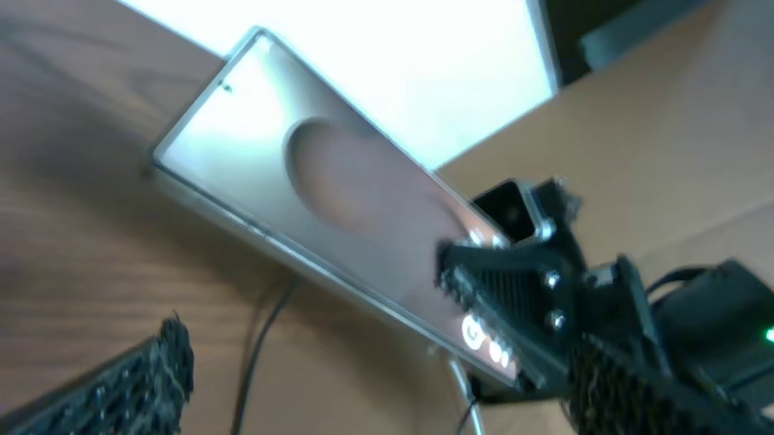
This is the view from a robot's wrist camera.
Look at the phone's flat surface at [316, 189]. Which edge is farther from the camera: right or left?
Right
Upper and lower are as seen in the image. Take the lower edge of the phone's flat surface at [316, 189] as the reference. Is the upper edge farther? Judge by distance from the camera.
Yes
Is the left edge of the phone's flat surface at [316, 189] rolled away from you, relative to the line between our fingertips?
No
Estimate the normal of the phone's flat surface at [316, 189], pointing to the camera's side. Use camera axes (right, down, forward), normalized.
[0.68, -0.29, -0.67]
